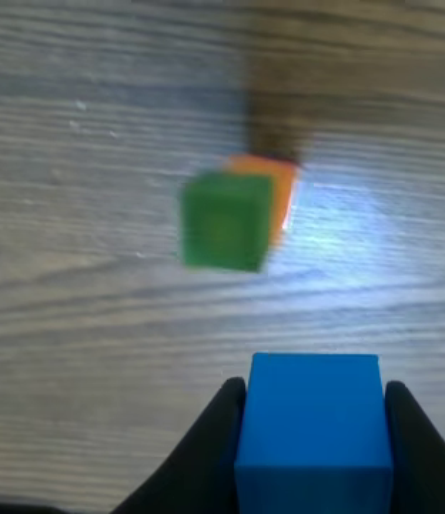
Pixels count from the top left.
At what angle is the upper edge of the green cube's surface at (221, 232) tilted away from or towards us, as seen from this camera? 18° towards us.
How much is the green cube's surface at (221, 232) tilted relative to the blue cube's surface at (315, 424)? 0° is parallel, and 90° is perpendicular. 75°.
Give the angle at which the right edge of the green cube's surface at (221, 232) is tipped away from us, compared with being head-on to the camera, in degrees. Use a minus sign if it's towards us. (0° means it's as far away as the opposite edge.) -15
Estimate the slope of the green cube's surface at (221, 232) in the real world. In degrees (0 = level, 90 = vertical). 2°.
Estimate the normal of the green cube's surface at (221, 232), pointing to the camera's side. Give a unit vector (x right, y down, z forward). x=-0.24, y=0.35, z=-0.90
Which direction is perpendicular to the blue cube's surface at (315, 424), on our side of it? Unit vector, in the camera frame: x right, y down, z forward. x=-0.07, y=-0.81, z=-0.59
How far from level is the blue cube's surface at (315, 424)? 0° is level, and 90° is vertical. 75°.
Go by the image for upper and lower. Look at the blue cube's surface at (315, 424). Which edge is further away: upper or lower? The upper edge.
